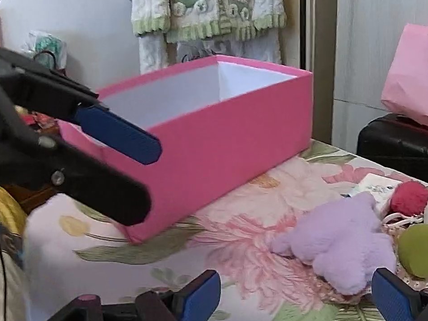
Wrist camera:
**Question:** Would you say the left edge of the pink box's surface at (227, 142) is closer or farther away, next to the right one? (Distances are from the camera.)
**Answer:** Closer

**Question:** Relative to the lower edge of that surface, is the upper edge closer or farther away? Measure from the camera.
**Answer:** Closer

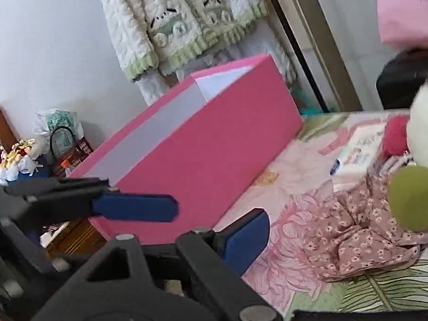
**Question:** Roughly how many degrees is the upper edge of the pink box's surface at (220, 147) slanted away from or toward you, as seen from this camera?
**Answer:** Toward by 1°

